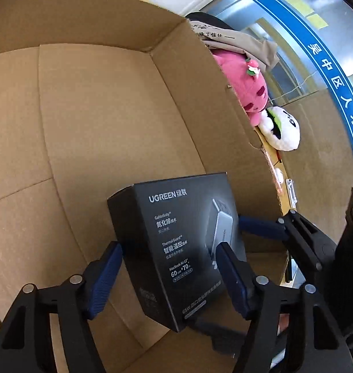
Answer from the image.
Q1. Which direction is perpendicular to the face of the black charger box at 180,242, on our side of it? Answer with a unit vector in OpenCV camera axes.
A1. [0.63, -0.24, -0.74]

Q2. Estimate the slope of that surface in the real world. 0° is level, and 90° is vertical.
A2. 3 degrees.

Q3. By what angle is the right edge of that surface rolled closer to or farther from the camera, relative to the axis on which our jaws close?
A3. Farther by 36 degrees.

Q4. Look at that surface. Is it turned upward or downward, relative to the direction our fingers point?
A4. Up.

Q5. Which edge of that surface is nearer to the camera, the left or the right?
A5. Left.

